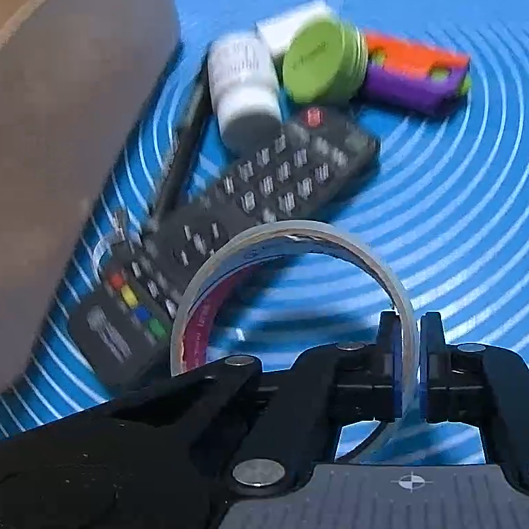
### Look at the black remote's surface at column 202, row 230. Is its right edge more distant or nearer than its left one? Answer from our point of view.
Nearer.

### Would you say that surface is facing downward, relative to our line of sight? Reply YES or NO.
NO

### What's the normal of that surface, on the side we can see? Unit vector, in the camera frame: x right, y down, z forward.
x=-0.15, y=-0.45, z=-0.88

